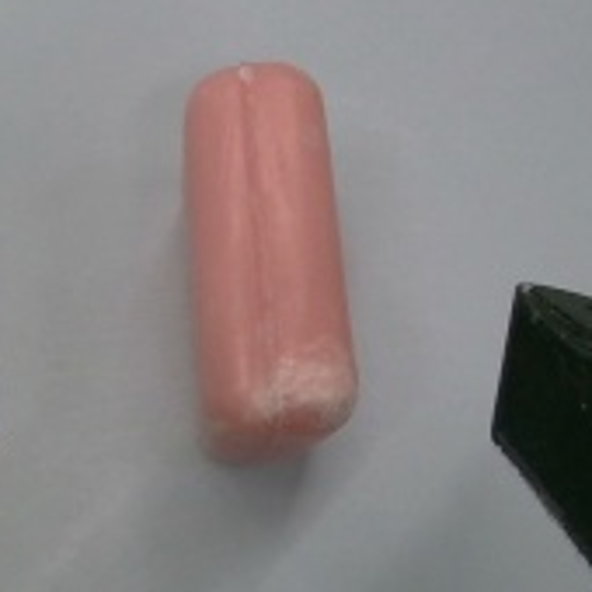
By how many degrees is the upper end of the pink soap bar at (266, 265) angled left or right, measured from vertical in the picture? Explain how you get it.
Ends: upper (252, 64); lower (279, 457)
Result: 4 degrees left
